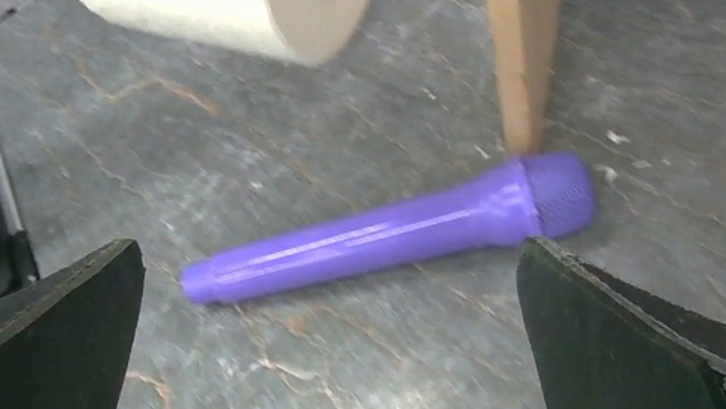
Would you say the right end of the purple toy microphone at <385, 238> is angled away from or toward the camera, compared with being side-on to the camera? Toward
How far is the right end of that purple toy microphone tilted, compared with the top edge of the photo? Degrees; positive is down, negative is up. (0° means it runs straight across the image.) -14
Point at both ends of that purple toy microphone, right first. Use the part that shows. <592, 184> and <183, 289>
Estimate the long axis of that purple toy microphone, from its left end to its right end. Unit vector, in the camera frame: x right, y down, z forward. [0.93, -0.26, -0.25]
